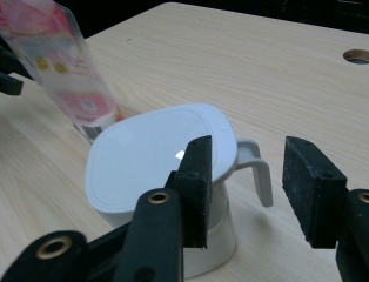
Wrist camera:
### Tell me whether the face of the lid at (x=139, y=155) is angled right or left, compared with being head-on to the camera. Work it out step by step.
Normal (right, down, forward): x=-0.21, y=-0.67, z=-0.71
Result: left

